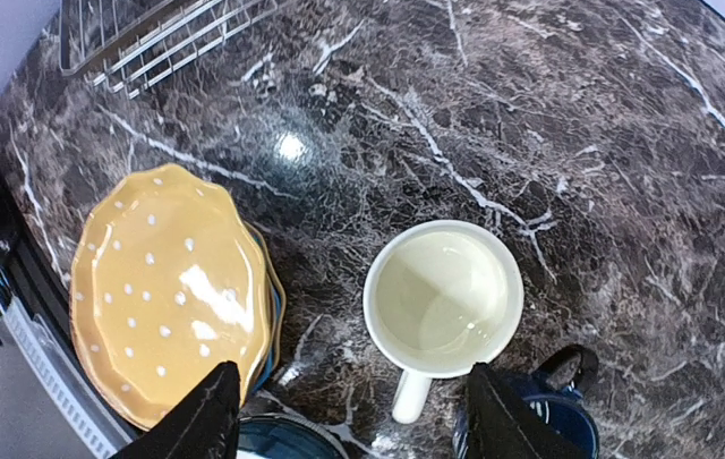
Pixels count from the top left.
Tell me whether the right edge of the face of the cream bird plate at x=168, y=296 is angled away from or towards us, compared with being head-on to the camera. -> Towards
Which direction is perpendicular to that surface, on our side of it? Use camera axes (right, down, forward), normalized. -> (-0.22, -0.11, -0.97)
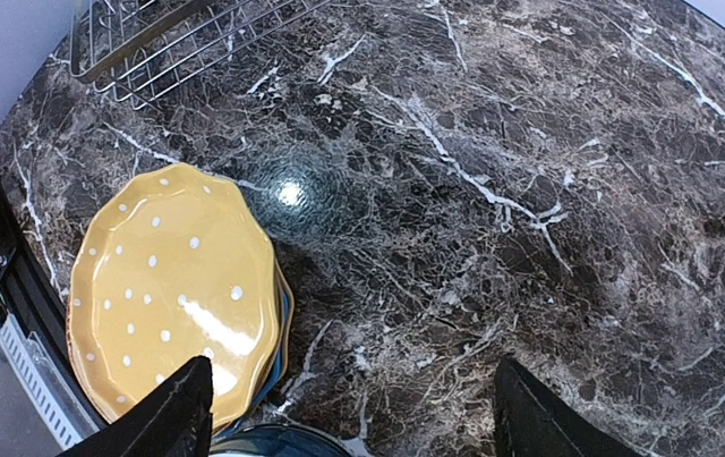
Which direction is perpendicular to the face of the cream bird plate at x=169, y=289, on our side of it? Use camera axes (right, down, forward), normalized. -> (-0.23, -0.23, -0.95)
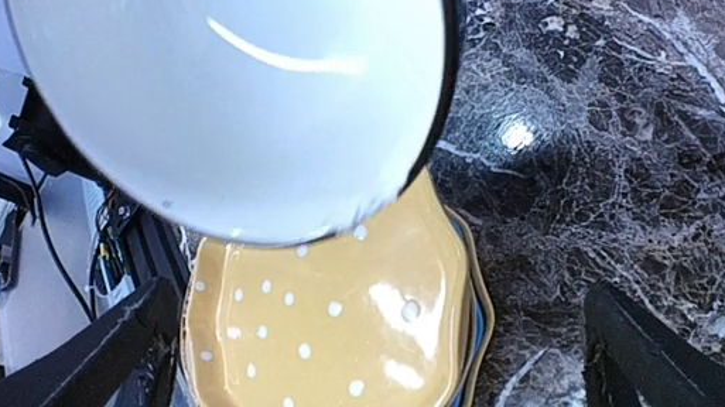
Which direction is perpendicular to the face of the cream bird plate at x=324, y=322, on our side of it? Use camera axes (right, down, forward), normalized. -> (-0.64, -0.23, -0.74)
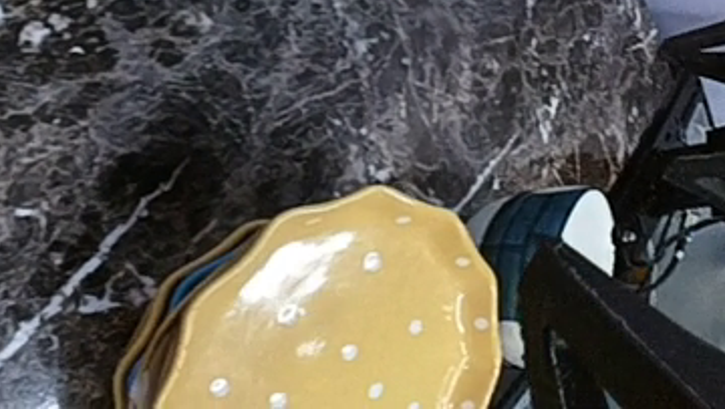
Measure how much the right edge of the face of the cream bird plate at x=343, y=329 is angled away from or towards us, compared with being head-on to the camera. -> Away by 39 deg
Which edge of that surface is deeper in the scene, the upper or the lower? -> Lower
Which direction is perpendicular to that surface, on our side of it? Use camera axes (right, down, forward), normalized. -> (0.64, 0.10, -0.76)
